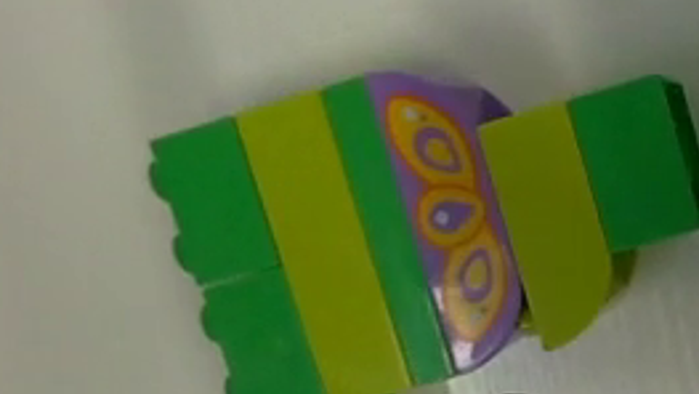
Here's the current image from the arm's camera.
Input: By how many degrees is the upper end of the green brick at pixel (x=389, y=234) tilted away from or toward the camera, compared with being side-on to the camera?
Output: 1° away from the camera
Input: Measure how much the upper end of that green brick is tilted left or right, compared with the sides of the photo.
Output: 17° left
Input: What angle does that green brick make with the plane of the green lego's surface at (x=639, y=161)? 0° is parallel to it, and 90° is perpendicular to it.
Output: 0°
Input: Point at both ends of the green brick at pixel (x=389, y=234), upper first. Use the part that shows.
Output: (x=343, y=82) and (x=434, y=381)
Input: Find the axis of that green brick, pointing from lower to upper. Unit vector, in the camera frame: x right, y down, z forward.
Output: x=-0.27, y=-0.96, z=0.06
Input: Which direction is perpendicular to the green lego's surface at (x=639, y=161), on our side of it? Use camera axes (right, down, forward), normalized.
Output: x=-0.43, y=0.07, z=-0.90
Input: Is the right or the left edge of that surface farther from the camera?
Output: the left edge
